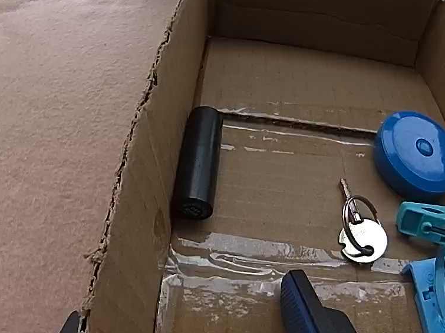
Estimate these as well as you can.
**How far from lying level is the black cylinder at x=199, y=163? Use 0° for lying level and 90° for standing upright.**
0 degrees

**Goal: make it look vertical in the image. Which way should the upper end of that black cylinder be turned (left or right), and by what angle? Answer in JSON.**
{"turn": "left", "degrees": 9}

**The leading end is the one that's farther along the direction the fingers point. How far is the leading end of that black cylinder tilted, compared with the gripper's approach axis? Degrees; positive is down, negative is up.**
-39

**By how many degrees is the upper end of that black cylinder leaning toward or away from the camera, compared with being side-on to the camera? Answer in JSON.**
{"direction": "away", "degrees": 39}

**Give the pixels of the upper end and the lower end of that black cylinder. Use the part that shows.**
x=208, y=106 and x=190, y=219

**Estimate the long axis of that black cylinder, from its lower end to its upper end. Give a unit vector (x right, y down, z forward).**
(0.09, -0.78, 0.62)

